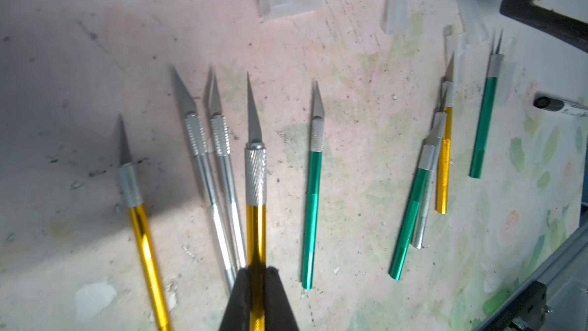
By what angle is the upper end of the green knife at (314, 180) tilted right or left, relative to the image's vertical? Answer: Right by 4 deg.
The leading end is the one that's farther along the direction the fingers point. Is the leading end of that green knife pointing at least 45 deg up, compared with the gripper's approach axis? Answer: Yes.
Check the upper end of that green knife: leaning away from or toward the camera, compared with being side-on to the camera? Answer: Toward the camera.
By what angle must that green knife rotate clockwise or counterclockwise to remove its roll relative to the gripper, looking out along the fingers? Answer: Turn it counterclockwise by 3 deg.
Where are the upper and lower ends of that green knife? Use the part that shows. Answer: (320, 82) and (306, 289)
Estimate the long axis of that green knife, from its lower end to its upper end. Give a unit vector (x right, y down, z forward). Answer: [0.07, -0.98, -0.19]
